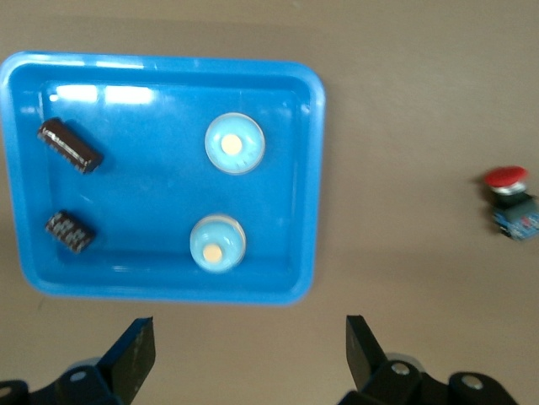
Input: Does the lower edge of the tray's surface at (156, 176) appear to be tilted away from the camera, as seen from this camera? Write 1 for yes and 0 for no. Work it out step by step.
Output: Normal (right, down, forward): [-0.01, 0.21, -0.98]
Result: 1
